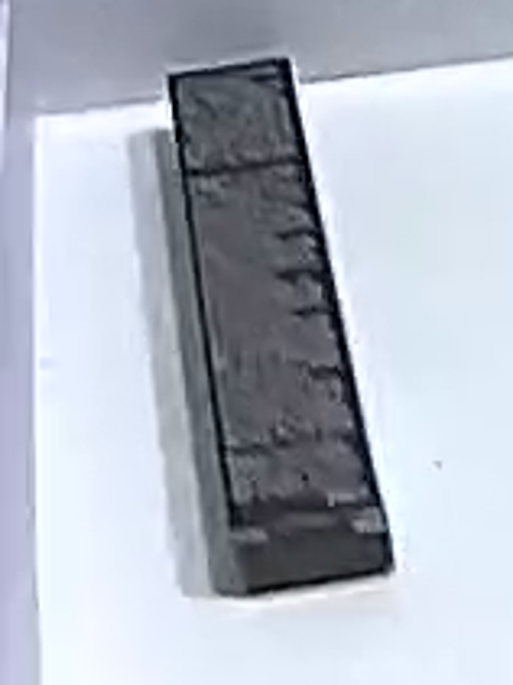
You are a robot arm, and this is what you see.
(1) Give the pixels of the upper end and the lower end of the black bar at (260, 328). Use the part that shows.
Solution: (217, 64) and (307, 591)
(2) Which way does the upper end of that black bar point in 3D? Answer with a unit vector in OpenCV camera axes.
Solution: [-0.12, -0.74, 0.66]
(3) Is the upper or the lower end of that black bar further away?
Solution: The upper end
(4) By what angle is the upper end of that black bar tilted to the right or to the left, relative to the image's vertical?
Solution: To the left by 10°
